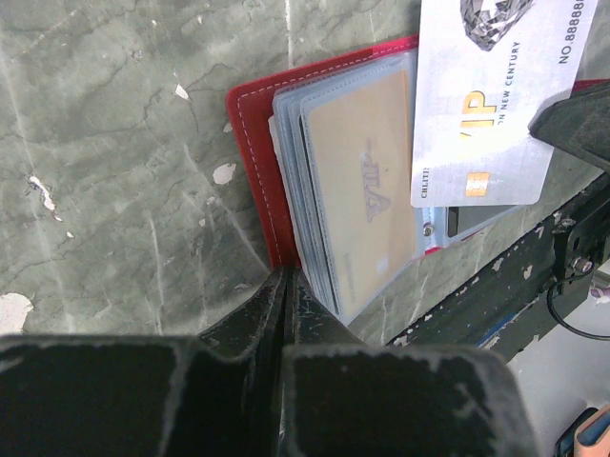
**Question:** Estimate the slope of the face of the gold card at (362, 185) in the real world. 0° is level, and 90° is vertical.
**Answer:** 8 degrees

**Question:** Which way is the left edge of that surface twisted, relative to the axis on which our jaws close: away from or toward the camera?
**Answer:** toward

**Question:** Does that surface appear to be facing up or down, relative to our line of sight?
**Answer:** down

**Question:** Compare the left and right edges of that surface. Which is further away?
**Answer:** right

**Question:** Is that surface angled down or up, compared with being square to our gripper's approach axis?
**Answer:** up

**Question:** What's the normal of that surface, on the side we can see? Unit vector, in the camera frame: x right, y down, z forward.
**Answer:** (0.59, 0.29, -0.76)

